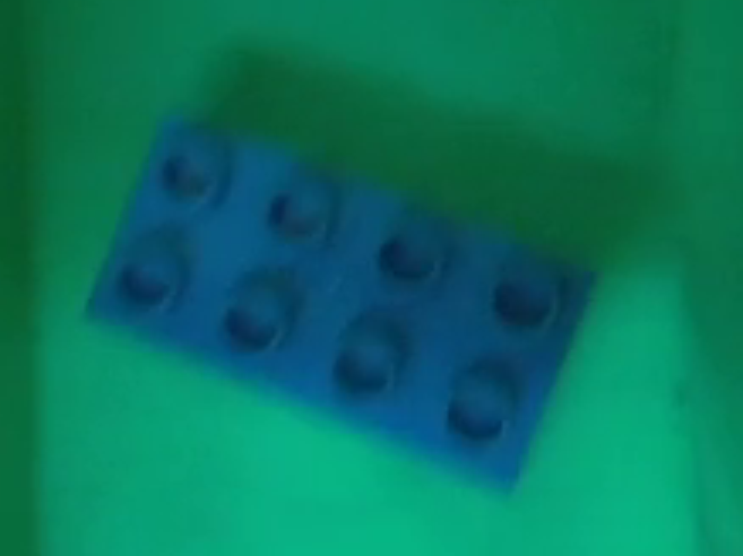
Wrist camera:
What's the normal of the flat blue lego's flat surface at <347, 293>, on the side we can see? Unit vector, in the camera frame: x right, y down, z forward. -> [-0.11, -0.11, -0.99]
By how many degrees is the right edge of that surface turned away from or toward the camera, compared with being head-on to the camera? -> toward by 7°
